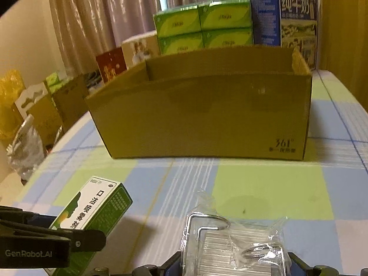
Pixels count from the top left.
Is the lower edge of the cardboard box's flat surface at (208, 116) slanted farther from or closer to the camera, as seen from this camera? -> Farther
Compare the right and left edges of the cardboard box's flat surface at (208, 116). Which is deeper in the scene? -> Left
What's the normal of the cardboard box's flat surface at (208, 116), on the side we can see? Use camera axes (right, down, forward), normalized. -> (-0.30, 0.56, -0.77)
